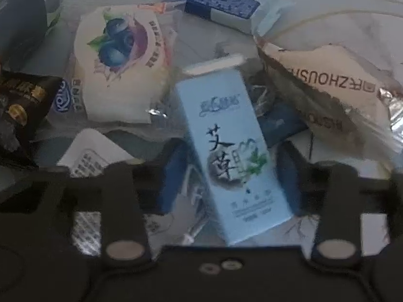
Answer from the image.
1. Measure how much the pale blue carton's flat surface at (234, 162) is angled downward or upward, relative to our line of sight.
Up by 5 deg
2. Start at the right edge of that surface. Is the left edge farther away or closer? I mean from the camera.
Closer
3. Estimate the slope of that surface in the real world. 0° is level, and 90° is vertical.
24 deg
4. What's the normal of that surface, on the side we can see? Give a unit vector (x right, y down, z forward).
x=0.14, y=-0.11, z=-0.98
